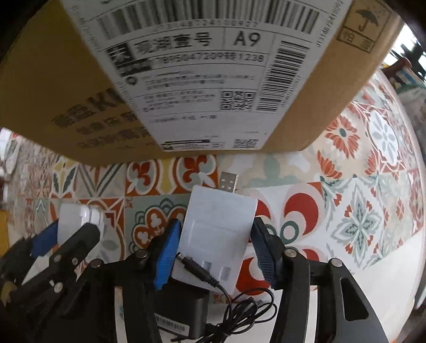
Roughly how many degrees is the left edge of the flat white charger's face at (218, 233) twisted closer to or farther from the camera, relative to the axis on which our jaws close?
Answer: farther by 3 degrees
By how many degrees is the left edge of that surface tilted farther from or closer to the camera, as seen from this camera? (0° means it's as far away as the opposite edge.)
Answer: farther by 2 degrees
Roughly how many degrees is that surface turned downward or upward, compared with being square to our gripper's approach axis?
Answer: up by 25 degrees
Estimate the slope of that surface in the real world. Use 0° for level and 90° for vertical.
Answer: 3 degrees
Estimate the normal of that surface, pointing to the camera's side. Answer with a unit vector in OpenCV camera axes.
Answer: (-0.07, -0.23, -0.97)
